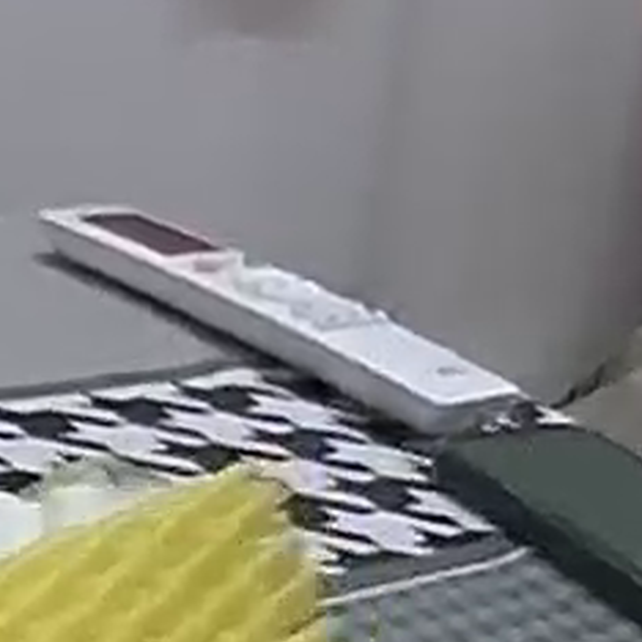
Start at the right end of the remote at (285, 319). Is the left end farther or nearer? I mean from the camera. farther
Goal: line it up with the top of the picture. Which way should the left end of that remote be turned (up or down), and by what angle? turn it down by 25 degrees
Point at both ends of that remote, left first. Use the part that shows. (45, 214) and (520, 434)
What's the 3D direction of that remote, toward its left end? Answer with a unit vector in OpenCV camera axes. (-0.77, -0.33, 0.55)
